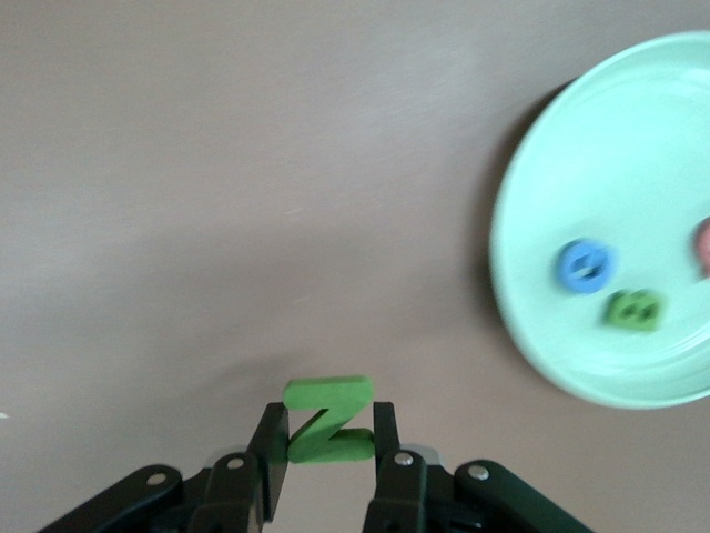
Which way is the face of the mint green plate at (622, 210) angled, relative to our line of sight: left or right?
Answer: Right.
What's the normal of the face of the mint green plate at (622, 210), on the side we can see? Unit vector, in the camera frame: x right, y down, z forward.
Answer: x=0.10, y=0.18, z=-0.98
